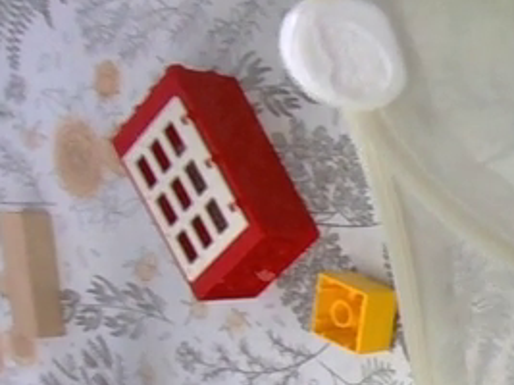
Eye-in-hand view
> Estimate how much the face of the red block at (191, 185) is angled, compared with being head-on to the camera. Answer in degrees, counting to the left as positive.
57
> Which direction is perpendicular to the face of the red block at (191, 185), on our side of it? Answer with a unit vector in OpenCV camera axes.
(-0.81, 0.01, -0.58)
